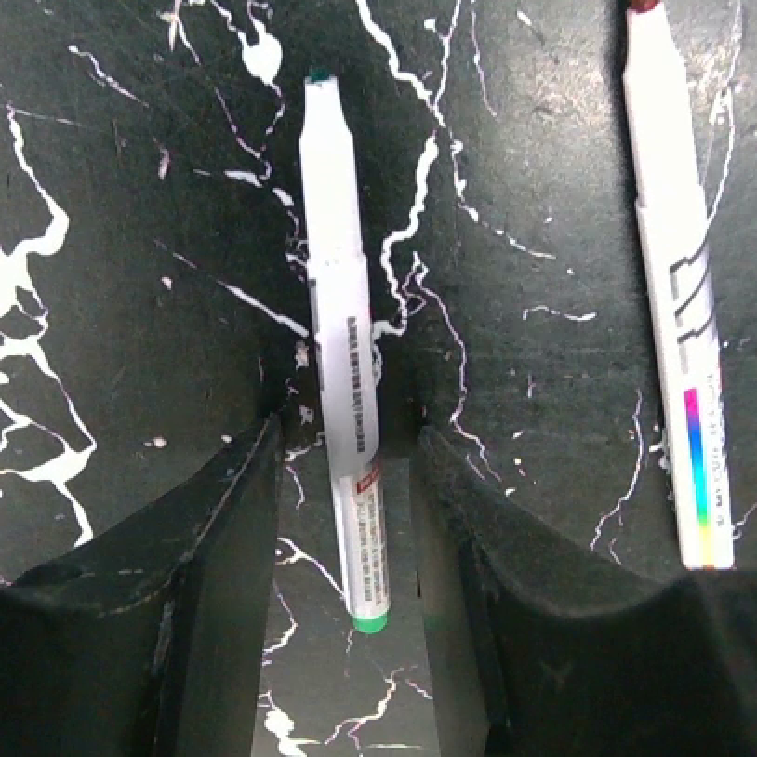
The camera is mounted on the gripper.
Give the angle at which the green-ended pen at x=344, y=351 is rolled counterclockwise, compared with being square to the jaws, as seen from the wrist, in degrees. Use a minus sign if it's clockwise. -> 4
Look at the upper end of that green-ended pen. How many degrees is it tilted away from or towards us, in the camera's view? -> 39 degrees towards
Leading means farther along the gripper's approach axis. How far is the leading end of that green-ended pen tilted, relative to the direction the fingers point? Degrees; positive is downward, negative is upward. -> -72
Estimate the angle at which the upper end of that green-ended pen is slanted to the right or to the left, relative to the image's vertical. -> 5 degrees left
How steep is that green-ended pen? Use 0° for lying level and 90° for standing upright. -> 3 degrees
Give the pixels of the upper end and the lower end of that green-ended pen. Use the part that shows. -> x=319, y=74 and x=369, y=631
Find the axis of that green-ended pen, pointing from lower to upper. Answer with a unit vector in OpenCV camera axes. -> x=-0.05, y=-0.81, z=-0.58
